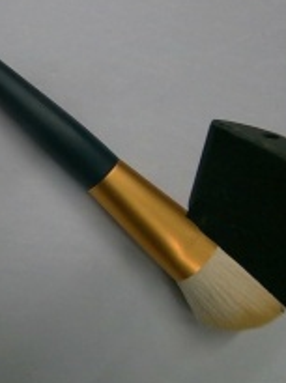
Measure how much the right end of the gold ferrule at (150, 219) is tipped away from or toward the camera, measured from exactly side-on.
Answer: 13 degrees away
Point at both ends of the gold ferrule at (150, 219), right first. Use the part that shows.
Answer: (201, 267) and (105, 175)
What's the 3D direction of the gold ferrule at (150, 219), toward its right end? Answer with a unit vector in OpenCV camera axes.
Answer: x=0.69, y=0.70, z=0.17
